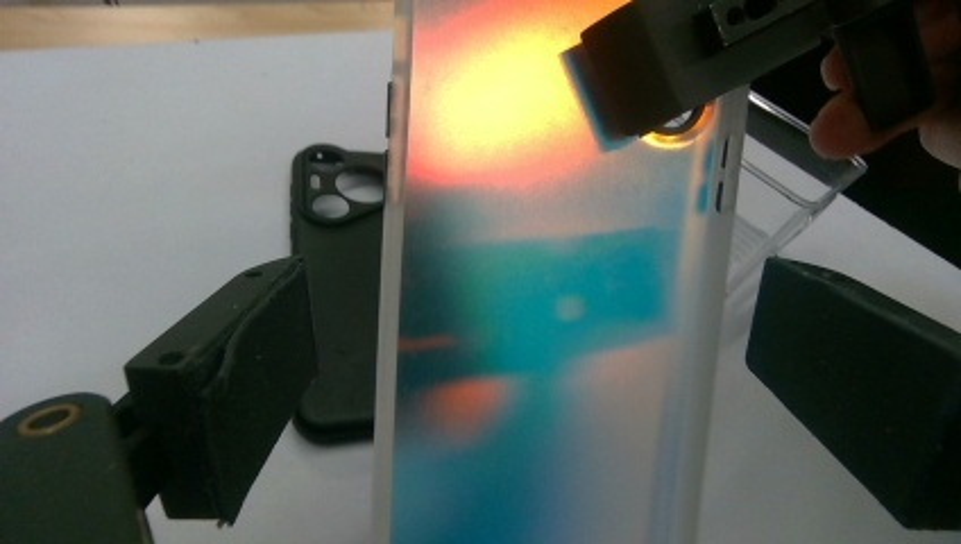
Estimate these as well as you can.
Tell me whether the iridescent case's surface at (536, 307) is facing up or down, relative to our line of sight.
down
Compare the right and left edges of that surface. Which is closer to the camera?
left
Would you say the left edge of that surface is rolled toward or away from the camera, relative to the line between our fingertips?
toward
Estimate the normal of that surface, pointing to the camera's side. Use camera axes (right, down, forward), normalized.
x=0.18, y=0.15, z=-0.97
